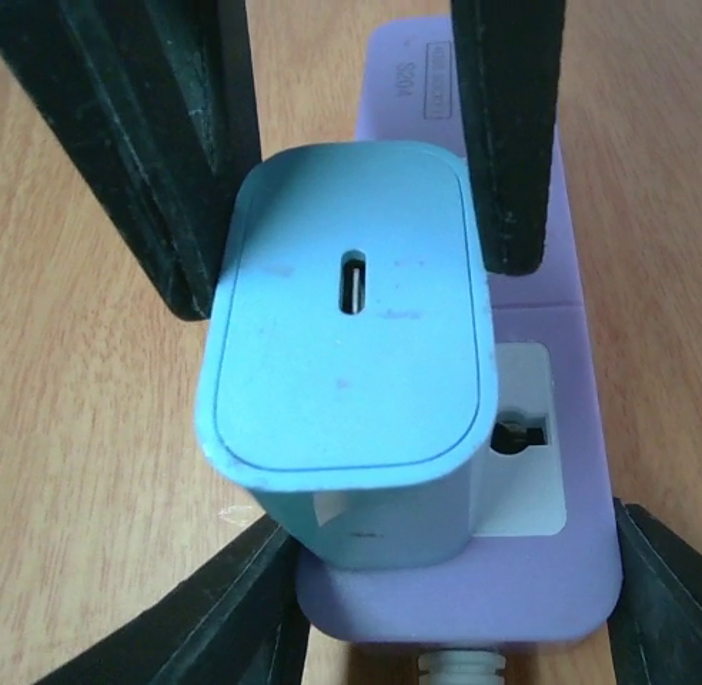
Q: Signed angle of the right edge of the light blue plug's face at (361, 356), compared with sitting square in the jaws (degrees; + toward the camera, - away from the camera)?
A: 0
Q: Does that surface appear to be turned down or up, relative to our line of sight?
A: up
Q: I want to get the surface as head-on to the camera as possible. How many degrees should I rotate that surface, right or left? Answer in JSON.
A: {"turn": "right", "degrees": 10}
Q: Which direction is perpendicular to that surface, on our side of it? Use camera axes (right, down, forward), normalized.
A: (-0.16, -0.51, -0.84)
